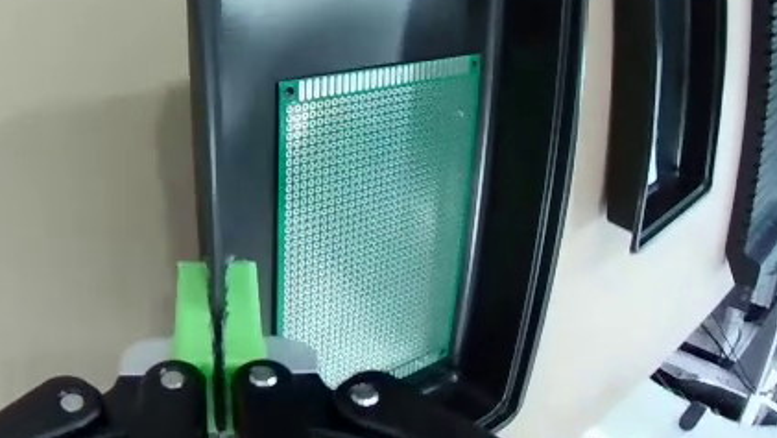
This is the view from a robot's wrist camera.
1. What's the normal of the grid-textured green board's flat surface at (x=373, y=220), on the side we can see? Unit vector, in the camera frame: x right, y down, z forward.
[0.63, 0.37, -0.68]
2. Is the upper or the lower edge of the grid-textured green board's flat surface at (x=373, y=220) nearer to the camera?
upper
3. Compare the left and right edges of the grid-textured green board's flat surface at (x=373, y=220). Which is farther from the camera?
right
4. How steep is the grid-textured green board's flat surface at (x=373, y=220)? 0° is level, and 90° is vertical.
4 degrees
